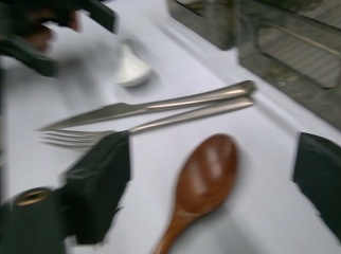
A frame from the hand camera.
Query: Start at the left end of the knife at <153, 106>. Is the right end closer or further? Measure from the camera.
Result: Closer.
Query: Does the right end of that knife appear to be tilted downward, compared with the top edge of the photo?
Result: No.
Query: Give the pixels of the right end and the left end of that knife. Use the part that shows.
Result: <255, 89> and <38, 126>
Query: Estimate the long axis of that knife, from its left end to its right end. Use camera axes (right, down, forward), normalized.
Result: x=0.97, y=-0.15, z=-0.21
